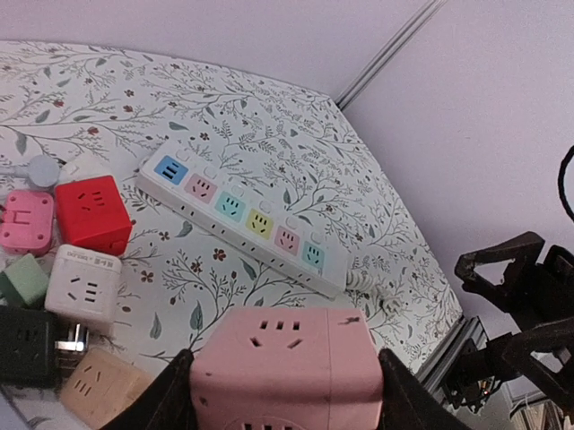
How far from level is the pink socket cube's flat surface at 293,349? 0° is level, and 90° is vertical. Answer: 44 deg
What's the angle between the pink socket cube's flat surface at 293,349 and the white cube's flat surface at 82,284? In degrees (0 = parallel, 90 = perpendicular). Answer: 45 deg
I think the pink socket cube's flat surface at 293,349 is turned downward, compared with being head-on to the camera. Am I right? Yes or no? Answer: no
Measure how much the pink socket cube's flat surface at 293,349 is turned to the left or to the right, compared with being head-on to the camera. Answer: right by 3 deg
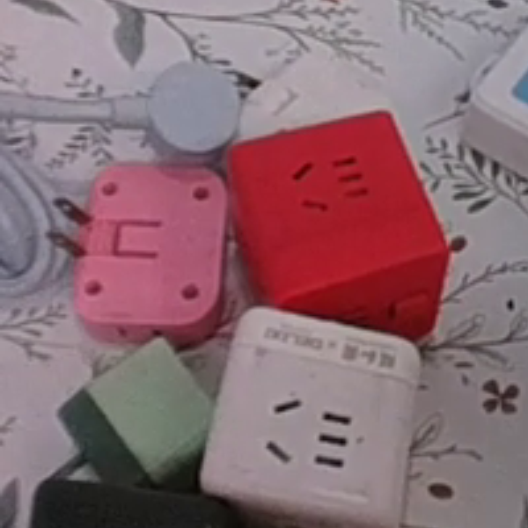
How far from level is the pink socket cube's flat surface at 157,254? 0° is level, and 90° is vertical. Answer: 2 deg
